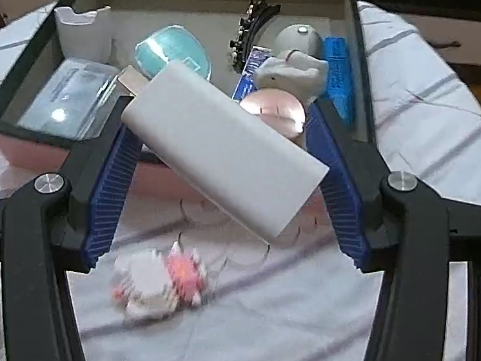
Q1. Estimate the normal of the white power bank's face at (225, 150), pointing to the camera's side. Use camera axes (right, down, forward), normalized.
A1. x=-0.07, y=-0.06, z=-1.00

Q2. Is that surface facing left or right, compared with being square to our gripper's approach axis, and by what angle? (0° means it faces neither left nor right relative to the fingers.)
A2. 9 degrees left.

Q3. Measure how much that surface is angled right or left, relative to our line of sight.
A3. 6 degrees left.

